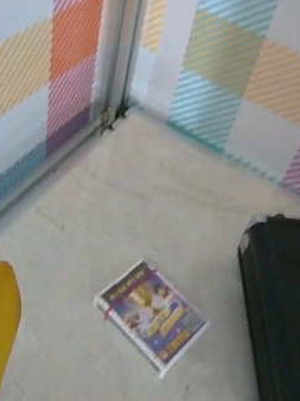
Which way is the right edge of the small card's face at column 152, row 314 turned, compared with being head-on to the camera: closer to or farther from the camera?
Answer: Farther from the camera
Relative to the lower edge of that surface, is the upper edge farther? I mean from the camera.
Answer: Yes
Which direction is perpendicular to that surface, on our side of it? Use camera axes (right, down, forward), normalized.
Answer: x=0.15, y=-0.61, z=-0.78
